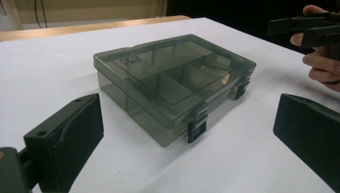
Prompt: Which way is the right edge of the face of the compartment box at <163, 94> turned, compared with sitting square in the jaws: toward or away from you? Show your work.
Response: Normal (right, down, forward): x=0.17, y=-0.79, z=-0.58
Line between the fingertips: x=1.00, y=0.00, z=0.00
Result: Away.

